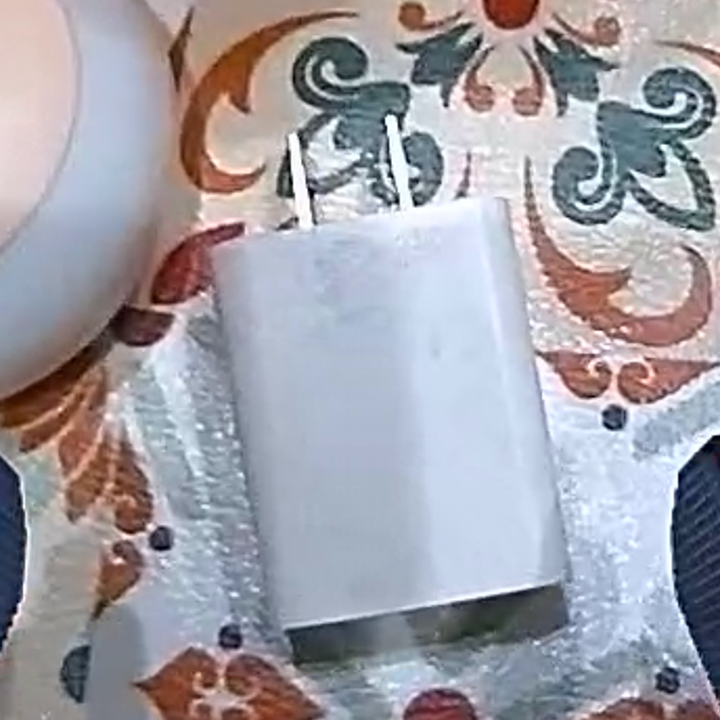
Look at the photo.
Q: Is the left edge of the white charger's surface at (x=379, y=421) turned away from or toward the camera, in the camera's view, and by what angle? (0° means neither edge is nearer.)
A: 4° away.
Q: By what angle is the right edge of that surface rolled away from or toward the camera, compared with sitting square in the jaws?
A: 5° toward.
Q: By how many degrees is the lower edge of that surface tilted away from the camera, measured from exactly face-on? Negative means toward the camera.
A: -6
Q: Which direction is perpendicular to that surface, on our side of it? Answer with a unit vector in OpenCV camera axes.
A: [-0.08, -0.15, -0.99]
